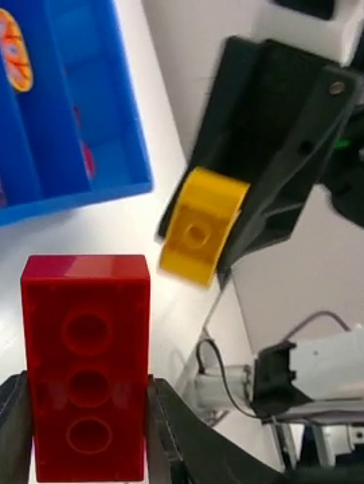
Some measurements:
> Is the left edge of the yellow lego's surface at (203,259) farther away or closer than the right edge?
Farther away.
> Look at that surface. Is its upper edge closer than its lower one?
Yes.
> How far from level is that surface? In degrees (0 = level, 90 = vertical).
88 degrees.
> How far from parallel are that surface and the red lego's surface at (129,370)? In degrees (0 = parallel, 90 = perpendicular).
28 degrees.
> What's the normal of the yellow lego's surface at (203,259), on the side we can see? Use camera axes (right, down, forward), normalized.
(-0.33, 0.29, -0.90)
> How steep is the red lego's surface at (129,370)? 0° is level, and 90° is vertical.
66 degrees.
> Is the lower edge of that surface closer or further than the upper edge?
Further.
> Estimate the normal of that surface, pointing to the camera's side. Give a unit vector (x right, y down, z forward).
(0.15, 0.28, -0.95)
